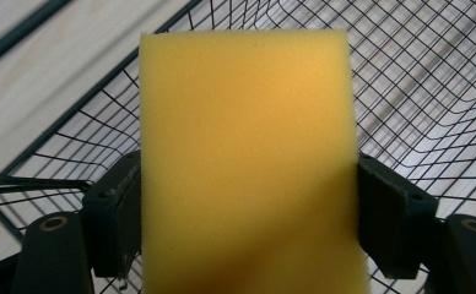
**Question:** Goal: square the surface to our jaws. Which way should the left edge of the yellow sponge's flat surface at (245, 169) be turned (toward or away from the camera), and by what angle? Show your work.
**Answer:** Normal (right, down, forward): (0.11, -0.03, -0.99)
Line between the fingertips: (1.00, 0.00, 0.06)
Result: turn it away from the camera by 3 degrees

